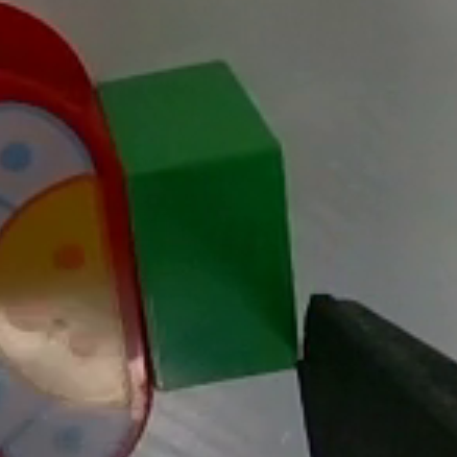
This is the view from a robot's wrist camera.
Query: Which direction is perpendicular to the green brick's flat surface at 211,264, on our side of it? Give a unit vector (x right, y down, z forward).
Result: (0.22, 0.44, -0.87)
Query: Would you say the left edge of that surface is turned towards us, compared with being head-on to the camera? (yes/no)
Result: Yes.
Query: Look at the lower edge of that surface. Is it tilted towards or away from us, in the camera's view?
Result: Away.
